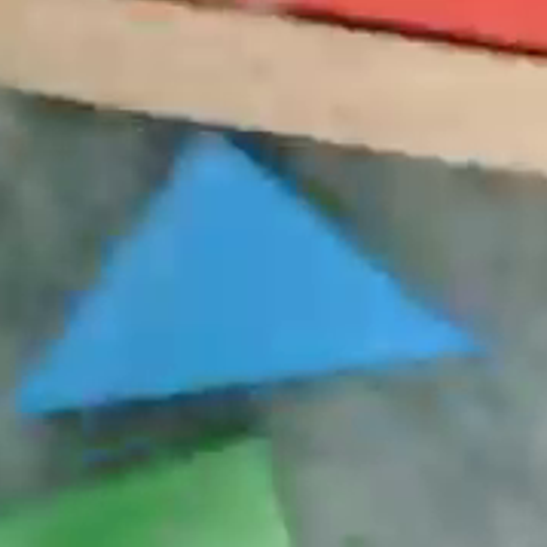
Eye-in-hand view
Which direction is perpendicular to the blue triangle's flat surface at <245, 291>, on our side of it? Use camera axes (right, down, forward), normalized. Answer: x=0.11, y=0.11, z=-0.99
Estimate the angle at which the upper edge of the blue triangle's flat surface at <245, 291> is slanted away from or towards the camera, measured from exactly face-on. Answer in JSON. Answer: {"direction": "towards", "degrees": 7}
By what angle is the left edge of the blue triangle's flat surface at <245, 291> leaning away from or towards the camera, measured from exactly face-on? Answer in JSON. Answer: {"direction": "towards", "degrees": 5}
